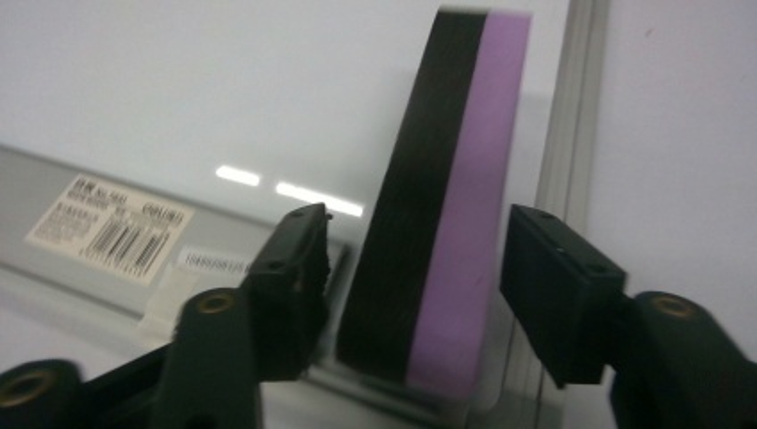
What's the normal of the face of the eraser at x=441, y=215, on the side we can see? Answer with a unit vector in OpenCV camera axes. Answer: (-0.11, -0.41, -0.91)
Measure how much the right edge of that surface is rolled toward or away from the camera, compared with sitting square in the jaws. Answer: 7° toward
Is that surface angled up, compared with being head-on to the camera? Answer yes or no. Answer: Yes
